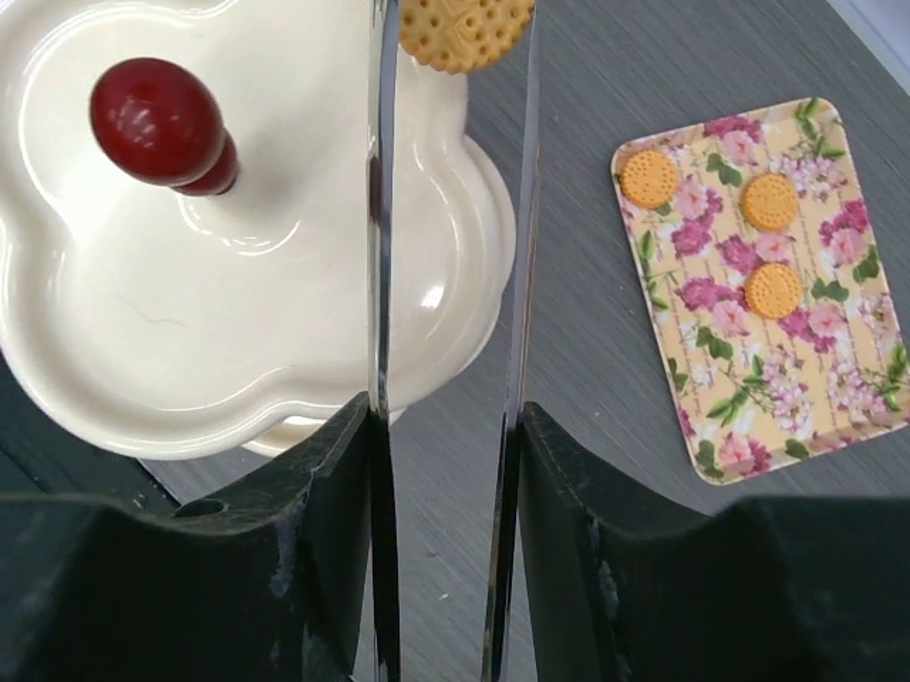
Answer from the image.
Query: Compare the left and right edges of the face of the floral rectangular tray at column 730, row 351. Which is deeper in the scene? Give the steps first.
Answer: Normal (right, down, forward): x=0.09, y=-0.02, z=-1.00
Result: right
